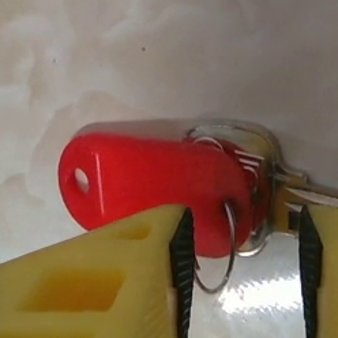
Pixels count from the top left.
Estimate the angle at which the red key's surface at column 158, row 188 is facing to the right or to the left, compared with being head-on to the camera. 39 deg to the left
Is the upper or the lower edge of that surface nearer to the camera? the upper edge
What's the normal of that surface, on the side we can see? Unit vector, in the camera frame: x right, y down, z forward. x=-0.57, y=0.33, z=-0.75
